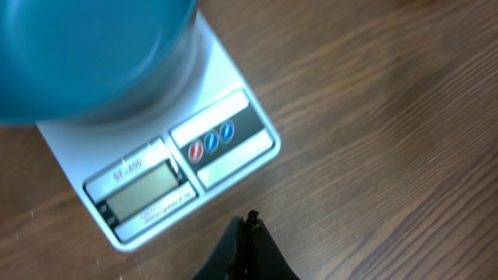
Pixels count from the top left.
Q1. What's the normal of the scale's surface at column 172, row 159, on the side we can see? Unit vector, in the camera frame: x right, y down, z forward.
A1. (0.13, -0.03, -0.99)

